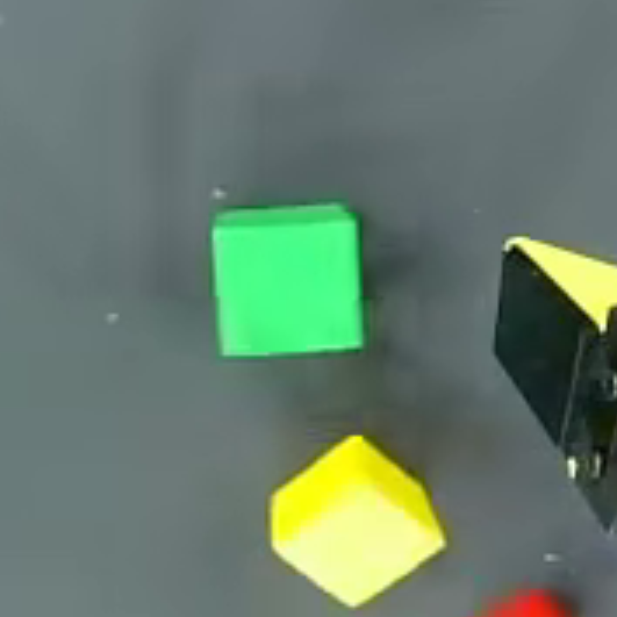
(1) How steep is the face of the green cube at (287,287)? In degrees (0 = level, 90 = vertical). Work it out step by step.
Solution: Normal (right, down, forward): [0.04, 0.27, -0.96]
Up: [0.04, 0.29, -0.96]
Result: 1°.
